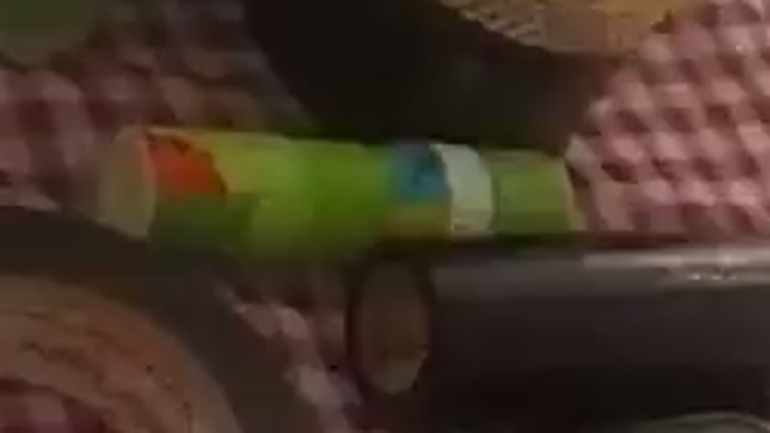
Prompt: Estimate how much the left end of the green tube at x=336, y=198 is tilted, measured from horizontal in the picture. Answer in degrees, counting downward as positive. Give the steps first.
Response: Ends: left x=90, y=197; right x=581, y=200
Result: 0

